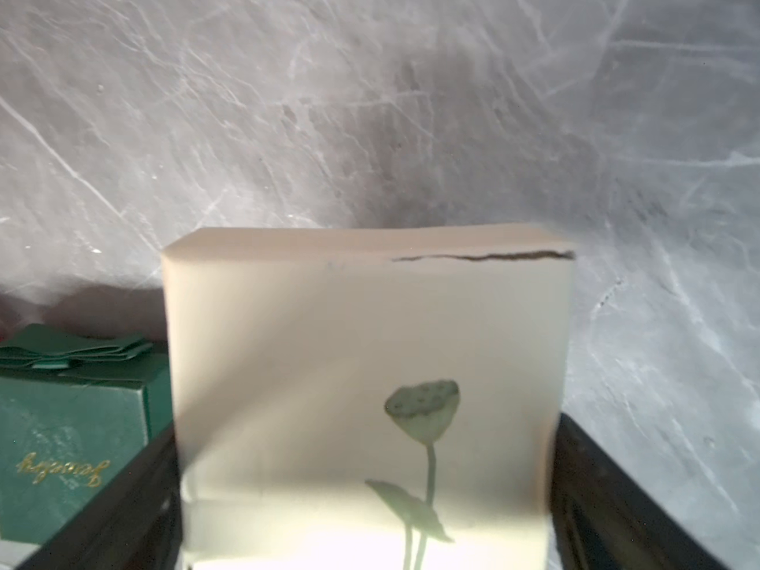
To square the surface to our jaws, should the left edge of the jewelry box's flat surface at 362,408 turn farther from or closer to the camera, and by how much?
Turn it 2° farther from the camera
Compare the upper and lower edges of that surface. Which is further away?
The lower edge
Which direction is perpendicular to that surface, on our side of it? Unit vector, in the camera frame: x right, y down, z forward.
(0.06, 0.31, -0.95)
